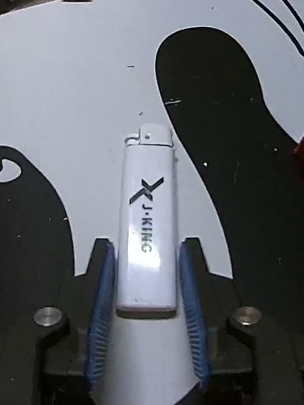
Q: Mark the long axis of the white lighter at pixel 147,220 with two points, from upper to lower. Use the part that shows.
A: 146,124 and 147,316
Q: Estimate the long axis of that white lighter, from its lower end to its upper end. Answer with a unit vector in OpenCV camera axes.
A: (-0.01, -0.88, 0.47)
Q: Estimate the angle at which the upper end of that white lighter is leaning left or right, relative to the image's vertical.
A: 0°
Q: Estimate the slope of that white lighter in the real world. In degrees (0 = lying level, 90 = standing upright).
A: 2°
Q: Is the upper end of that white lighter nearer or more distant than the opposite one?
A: more distant
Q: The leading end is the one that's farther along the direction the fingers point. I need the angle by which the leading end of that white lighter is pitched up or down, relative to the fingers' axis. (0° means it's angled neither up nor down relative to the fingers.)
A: 40° up
